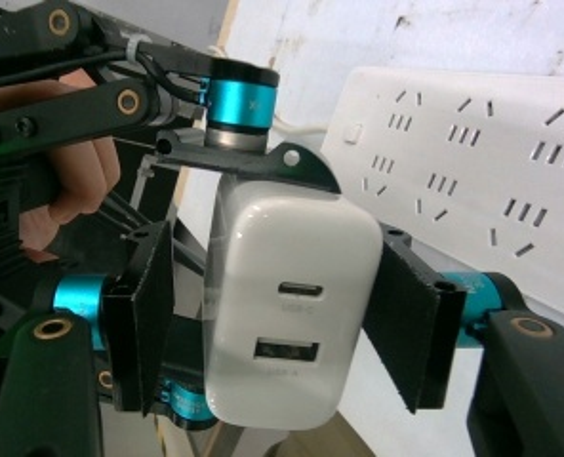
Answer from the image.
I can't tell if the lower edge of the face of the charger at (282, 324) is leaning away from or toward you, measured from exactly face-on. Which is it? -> Away
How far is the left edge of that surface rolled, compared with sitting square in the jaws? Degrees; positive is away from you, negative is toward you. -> 0
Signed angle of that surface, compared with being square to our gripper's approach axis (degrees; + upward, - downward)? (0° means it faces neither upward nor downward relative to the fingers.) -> -1
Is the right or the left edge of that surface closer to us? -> Left
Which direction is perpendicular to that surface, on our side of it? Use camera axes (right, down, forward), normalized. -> x=0.15, y=0.32, z=-0.94
